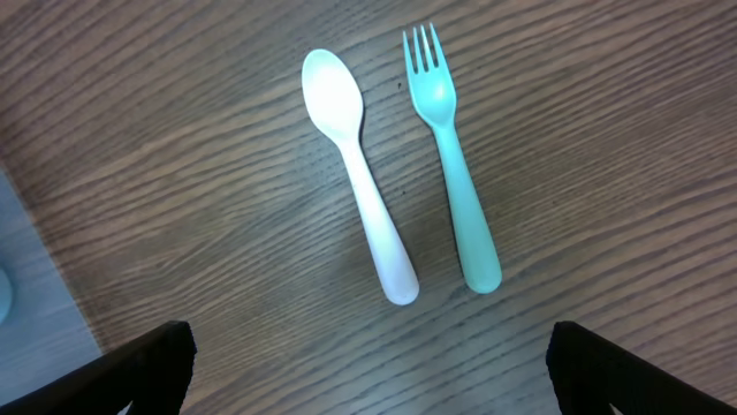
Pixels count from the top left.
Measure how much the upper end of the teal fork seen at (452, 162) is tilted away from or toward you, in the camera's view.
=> toward by 1 deg
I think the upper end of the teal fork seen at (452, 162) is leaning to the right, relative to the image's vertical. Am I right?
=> nope
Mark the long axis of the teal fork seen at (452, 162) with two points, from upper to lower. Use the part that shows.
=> (414, 27) and (488, 292)
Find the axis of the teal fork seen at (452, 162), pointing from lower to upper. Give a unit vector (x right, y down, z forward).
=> x=-0.28, y=-0.96, z=-0.06
